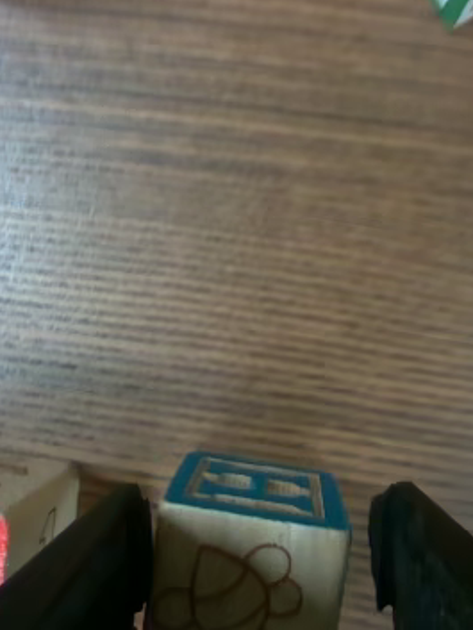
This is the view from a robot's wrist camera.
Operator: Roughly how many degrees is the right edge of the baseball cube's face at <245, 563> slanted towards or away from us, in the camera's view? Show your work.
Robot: Normal (right, down, forward): x=-0.08, y=-0.03, z=-1.00
Result: 4° towards
